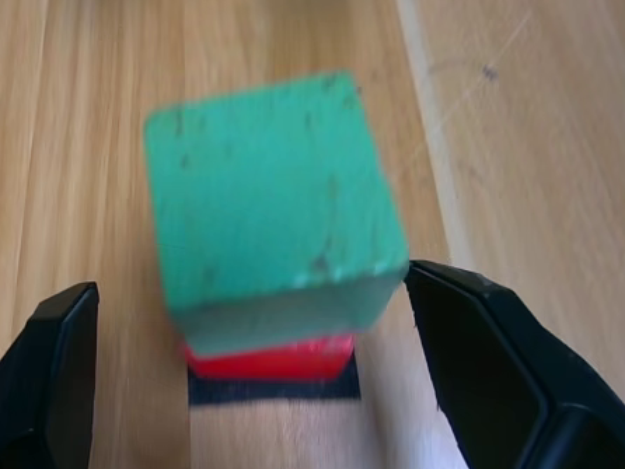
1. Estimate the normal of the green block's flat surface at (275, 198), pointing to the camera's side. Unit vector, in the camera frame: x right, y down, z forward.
(0.08, -0.41, -0.91)
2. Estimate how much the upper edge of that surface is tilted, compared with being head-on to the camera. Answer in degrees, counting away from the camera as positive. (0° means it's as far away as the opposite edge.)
28
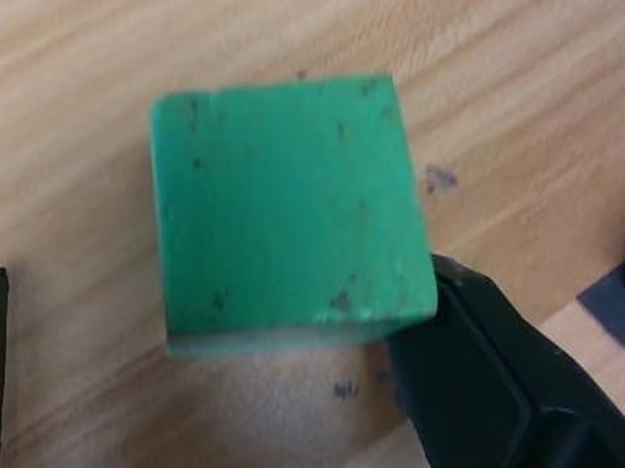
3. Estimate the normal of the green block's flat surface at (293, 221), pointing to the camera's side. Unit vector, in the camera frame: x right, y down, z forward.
(0.19, -0.27, -0.94)
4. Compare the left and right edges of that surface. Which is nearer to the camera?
left
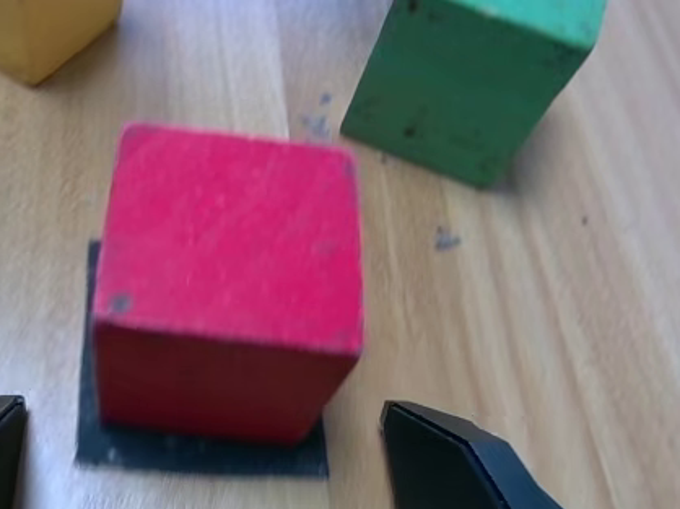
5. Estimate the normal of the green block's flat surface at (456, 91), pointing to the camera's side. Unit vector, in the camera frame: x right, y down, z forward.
(-0.27, 0.69, -0.68)
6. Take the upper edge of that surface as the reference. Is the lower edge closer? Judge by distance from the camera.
no
